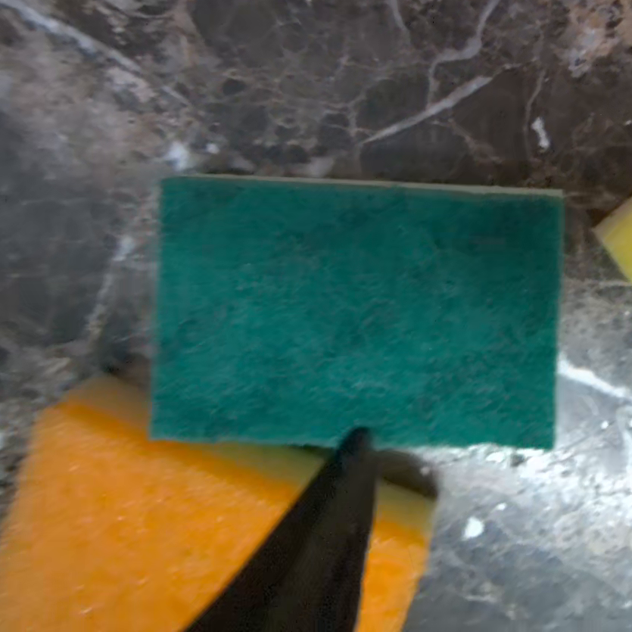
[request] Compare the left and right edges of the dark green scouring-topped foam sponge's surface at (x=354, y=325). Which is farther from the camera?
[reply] Left.
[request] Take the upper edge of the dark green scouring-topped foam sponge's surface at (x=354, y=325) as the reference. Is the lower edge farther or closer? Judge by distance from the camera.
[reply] Farther.
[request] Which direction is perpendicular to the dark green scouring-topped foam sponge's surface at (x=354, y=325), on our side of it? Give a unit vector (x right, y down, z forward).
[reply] x=-0.33, y=0.29, z=-0.90
